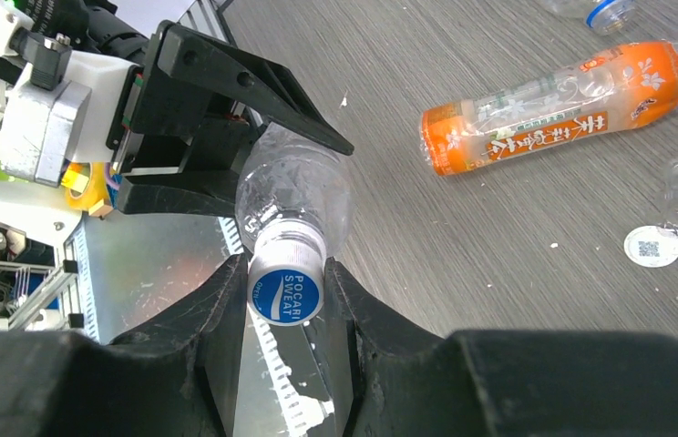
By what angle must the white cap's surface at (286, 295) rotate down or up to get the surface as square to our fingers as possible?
Turn it 32° down.
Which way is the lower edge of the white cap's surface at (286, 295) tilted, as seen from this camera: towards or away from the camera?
Away from the camera.
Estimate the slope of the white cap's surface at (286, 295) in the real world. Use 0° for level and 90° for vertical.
47°.
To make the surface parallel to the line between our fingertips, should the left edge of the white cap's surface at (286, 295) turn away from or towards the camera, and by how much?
Turn it 1° away from the camera.
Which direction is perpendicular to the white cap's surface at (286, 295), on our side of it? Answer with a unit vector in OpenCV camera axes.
(0.12, 0.32, -0.94)
